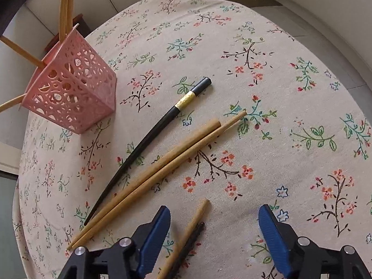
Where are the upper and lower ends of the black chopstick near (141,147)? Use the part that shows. (210,79) and (84,225)
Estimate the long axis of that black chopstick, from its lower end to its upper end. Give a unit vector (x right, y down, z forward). (0.69, -0.72, 0.03)
